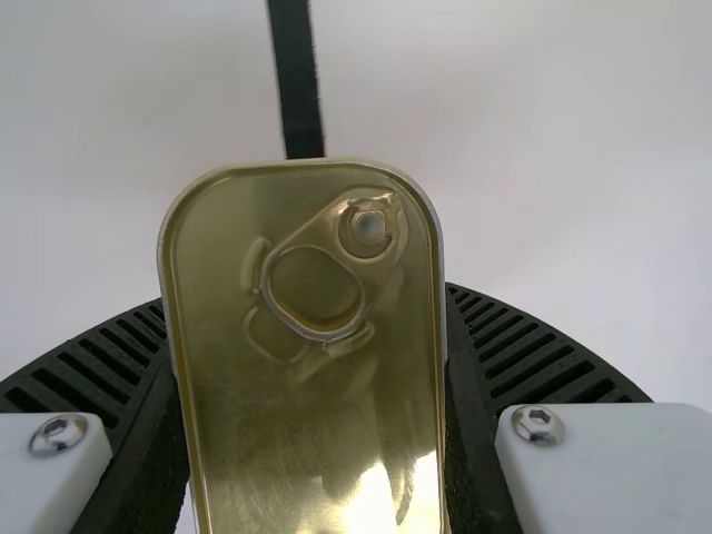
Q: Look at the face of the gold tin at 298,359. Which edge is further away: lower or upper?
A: the lower edge
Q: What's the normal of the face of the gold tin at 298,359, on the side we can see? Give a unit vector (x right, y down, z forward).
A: (0.05, 0.09, -0.99)
